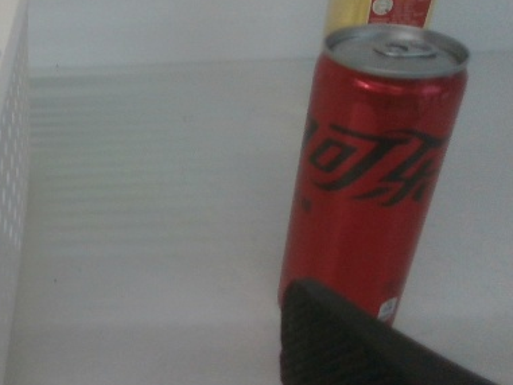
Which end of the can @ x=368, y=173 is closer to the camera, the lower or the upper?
the upper end
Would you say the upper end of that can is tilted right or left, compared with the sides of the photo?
right
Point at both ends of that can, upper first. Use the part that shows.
x=398, y=25 and x=338, y=316
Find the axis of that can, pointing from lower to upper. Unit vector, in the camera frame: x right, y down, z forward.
[0.08, -0.83, -0.55]
